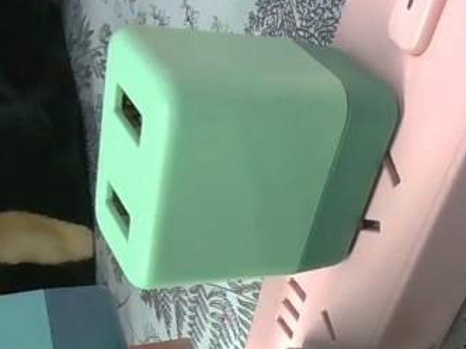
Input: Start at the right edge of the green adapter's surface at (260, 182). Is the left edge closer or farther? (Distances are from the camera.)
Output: closer
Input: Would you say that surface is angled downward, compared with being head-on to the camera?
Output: yes
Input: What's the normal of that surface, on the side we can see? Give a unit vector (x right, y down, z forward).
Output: x=0.41, y=0.49, z=-0.77
